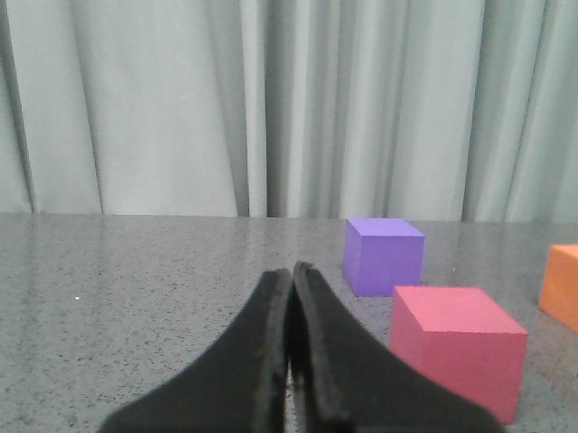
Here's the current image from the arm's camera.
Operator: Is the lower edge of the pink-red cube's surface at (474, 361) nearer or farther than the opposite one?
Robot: Farther.
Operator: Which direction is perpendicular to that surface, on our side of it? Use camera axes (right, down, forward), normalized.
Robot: x=0.01, y=0.26, z=-0.97
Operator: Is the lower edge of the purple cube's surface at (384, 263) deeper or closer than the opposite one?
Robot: Deeper.
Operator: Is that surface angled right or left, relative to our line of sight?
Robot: Right.
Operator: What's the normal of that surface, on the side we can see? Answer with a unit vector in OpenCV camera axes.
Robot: x=0.09, y=0.27, z=-0.96
